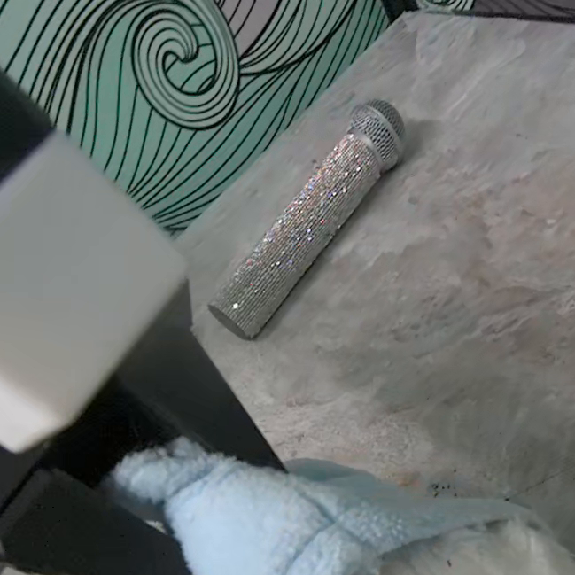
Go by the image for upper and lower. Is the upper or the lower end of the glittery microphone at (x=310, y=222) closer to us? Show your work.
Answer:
Ends: lower (x=226, y=327); upper (x=398, y=112)
Axis, upper to lower (right, down, forward): [-0.63, 0.72, -0.28]
Result: Lower.
